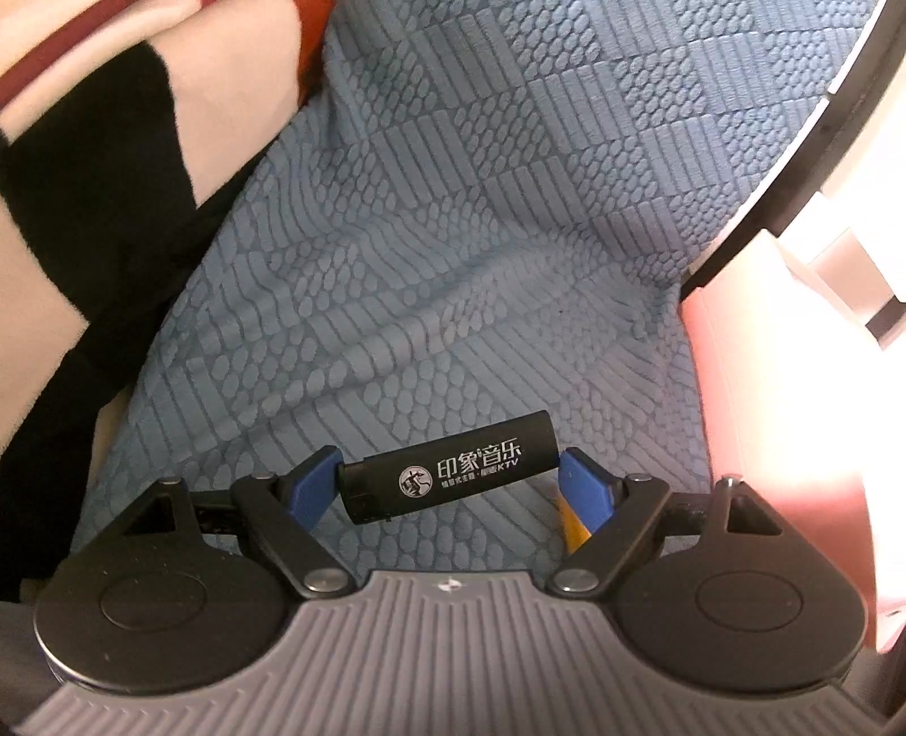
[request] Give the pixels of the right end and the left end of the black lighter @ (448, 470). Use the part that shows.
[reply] (557, 438) and (337, 497)
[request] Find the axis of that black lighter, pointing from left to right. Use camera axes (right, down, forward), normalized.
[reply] x=0.96, y=-0.23, z=0.18
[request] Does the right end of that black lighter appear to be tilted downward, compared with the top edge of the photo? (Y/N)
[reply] N
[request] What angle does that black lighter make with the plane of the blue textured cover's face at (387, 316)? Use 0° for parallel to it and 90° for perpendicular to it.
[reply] 20 degrees
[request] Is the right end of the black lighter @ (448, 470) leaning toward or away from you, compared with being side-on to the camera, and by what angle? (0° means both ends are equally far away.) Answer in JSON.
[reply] {"direction": "away", "degrees": 7}
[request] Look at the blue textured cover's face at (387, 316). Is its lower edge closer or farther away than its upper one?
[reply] closer
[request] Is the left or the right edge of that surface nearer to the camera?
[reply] the left edge
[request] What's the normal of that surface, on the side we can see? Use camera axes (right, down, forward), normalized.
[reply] x=0.38, y=-0.50, z=-0.78
